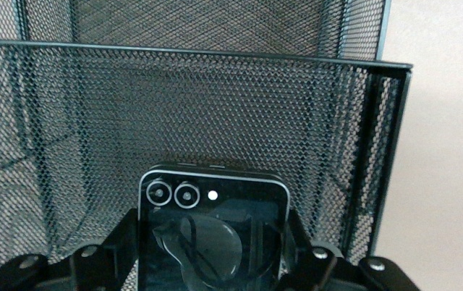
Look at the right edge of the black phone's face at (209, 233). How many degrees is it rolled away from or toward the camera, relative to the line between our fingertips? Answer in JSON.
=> {"direction": "away", "degrees": 1}
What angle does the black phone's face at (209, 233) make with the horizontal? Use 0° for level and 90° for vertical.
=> 7 degrees.
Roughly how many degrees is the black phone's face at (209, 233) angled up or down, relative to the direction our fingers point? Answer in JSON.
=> {"direction": "down", "degrees": 1}
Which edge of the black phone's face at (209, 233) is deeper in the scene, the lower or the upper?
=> The lower edge.
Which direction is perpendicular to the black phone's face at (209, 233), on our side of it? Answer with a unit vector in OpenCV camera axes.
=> x=0.02, y=0.22, z=-0.97
